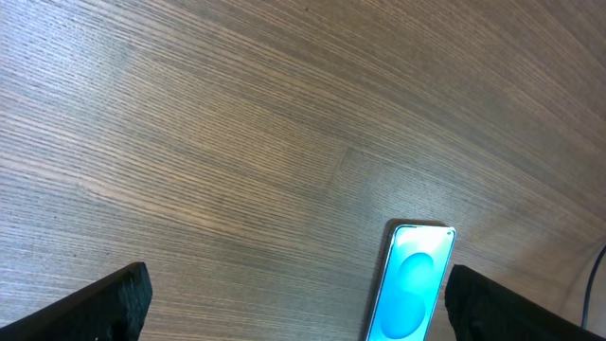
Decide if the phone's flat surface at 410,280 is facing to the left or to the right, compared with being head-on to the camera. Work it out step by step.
Normal (right, down, forward): x=0.25, y=0.21, z=-0.95
Result: To the right.
